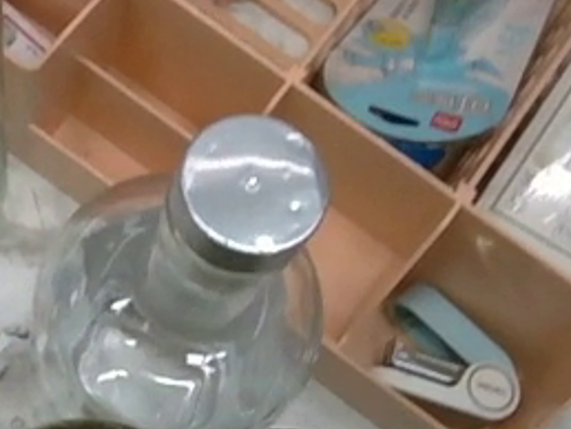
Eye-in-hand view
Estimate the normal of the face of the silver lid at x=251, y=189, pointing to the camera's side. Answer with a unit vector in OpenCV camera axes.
(0.26, -0.33, -0.91)
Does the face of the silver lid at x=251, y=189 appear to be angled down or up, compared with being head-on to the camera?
up
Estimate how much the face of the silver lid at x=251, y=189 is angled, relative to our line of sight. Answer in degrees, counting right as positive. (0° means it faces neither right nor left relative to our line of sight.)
14
